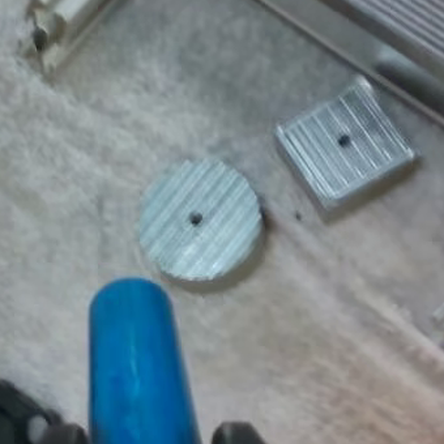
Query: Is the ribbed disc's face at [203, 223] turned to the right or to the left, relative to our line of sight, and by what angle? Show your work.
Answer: Normal (right, down, forward): [-0.16, -0.30, -0.94]
Result: left by 11 deg
